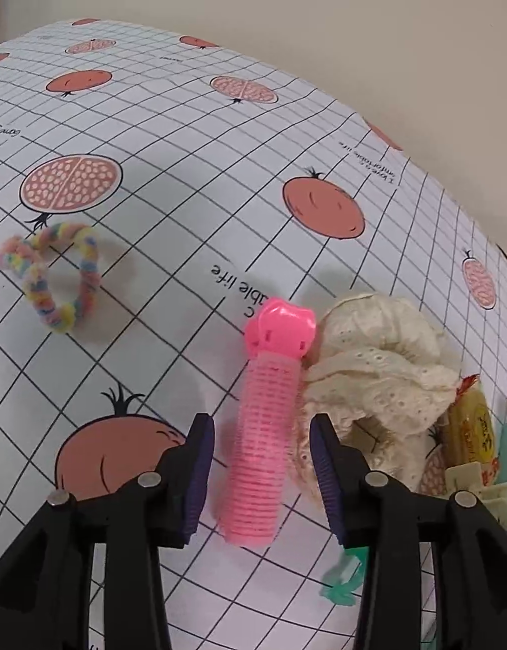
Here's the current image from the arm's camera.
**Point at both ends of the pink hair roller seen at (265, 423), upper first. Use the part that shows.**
(285, 299) and (243, 545)

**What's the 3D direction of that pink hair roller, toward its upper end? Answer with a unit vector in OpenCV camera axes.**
(0.18, -0.92, 0.34)

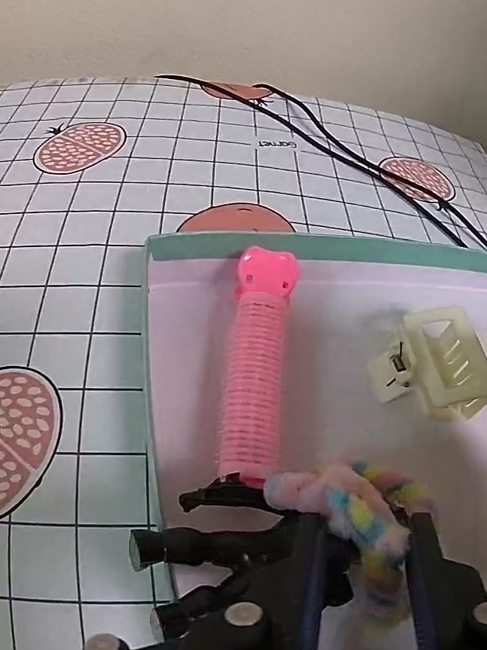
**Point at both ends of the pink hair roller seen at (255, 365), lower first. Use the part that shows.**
(247, 483) and (269, 247)

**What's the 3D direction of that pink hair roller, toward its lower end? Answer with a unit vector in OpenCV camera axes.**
(-0.10, 0.81, -0.58)

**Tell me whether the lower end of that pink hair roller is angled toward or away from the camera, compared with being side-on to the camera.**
Toward.

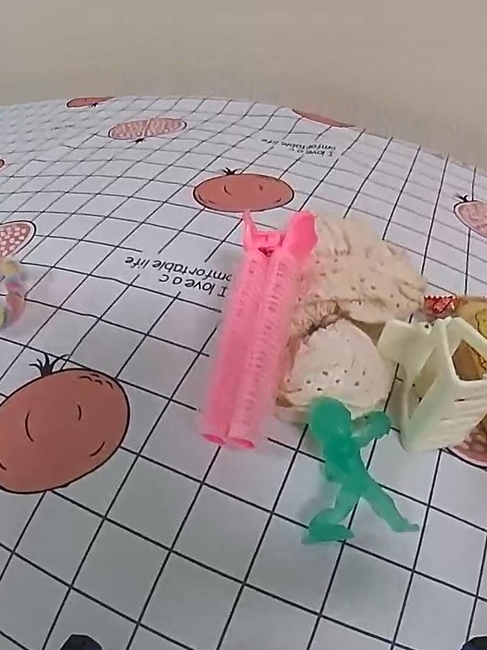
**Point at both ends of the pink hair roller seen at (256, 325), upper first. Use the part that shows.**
(290, 206) and (225, 447)

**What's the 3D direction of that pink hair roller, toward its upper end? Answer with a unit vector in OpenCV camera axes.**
(0.23, -0.86, 0.45)

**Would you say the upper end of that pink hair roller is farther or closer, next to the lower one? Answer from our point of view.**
Farther.

